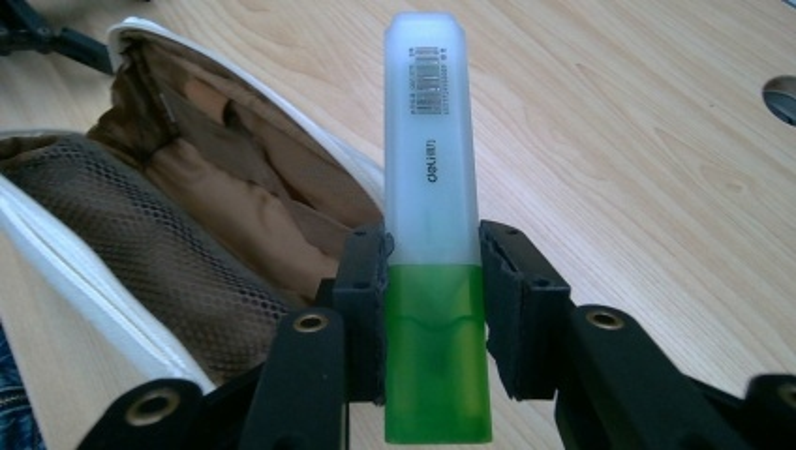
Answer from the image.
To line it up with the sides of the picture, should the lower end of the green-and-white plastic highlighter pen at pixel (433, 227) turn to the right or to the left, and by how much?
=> turn it 2° to the left
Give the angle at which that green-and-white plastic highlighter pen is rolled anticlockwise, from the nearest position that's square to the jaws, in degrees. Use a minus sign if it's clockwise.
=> 0
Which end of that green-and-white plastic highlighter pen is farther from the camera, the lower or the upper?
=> the upper end
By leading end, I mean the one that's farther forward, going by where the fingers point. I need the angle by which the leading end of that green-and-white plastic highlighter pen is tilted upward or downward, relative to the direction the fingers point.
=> 54° upward
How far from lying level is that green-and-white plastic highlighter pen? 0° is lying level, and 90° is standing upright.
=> 6°
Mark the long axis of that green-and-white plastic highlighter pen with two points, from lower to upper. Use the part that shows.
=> (440, 443) and (427, 12)
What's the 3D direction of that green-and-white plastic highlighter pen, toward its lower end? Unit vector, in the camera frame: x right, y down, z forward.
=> x=0.00, y=0.95, z=-0.31
